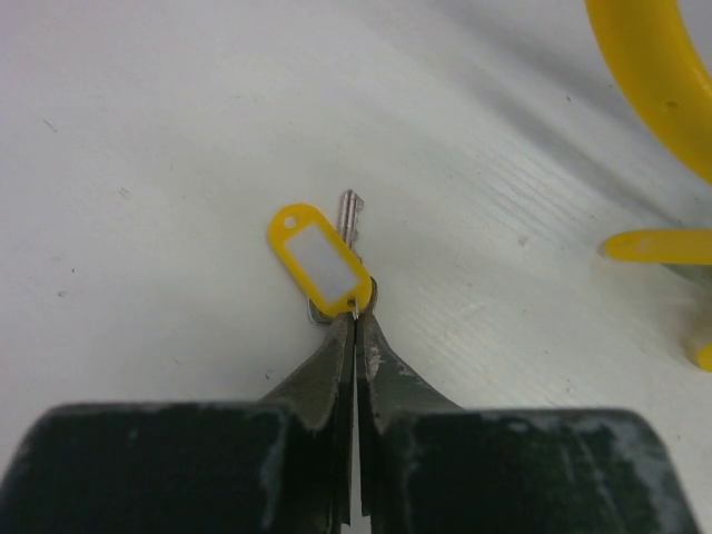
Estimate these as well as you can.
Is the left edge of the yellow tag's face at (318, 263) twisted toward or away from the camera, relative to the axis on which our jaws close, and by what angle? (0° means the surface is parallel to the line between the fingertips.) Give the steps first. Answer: Normal (right, down, forward): (0.00, -0.29, -0.96)
Line between the fingertips: (1.00, -0.01, -0.01)
Result: 1° toward the camera.
